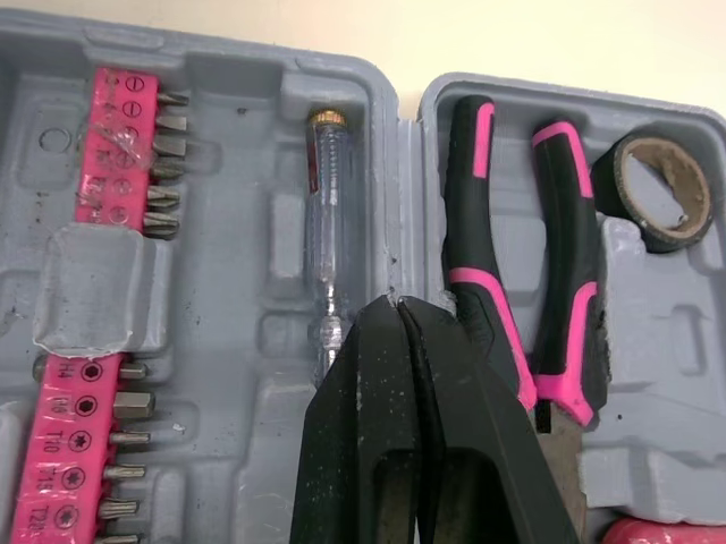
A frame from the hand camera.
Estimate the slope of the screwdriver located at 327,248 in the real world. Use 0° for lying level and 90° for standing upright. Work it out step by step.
Ends: lower 327,384; upper 327,109
Axis, upper to lower (right, down, forward): x=0.02, y=0.97, z=-0.23
Up: x=0.17, y=-0.26, z=-0.95
Result: 2°
